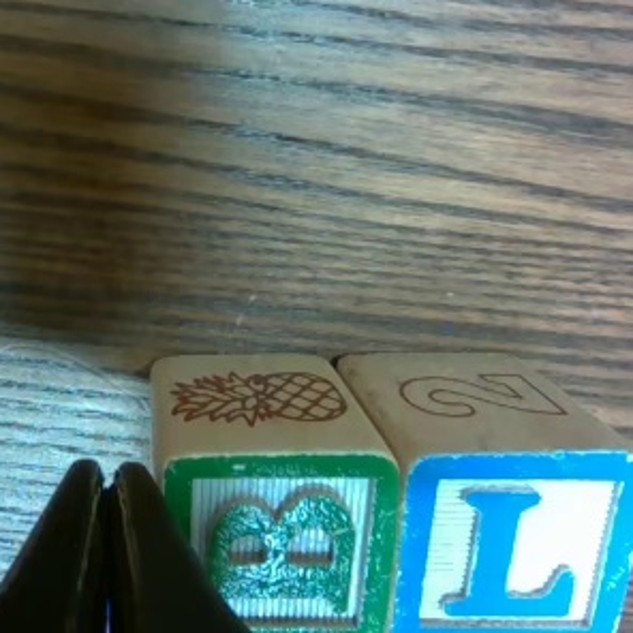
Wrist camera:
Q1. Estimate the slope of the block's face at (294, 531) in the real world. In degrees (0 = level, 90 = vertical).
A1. 5 degrees

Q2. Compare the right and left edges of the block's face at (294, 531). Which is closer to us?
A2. left

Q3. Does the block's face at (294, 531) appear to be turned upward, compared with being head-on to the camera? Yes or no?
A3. no

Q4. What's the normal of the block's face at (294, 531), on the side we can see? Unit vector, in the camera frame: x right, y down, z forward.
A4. (0.26, 0.27, -0.93)

